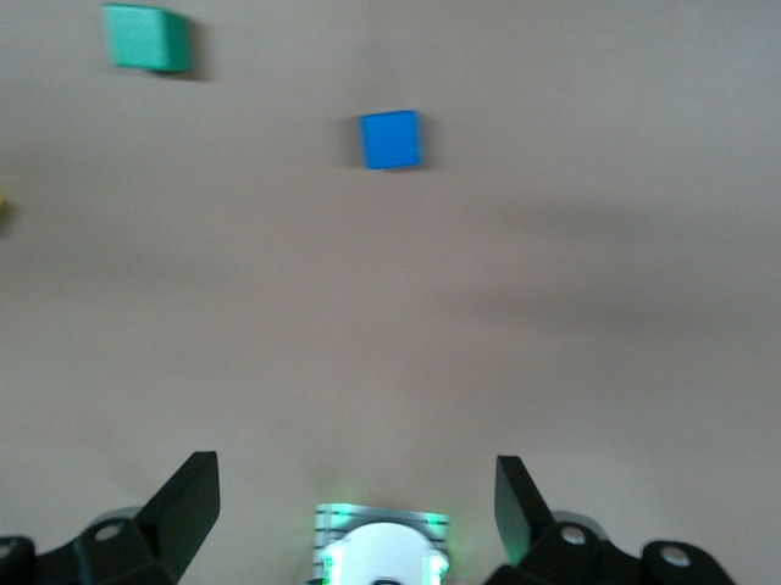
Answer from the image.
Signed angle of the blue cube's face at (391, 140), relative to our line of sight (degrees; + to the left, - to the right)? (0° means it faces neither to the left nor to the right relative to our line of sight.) 2
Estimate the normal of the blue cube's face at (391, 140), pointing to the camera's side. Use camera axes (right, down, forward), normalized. (-0.04, 0.37, -0.93)
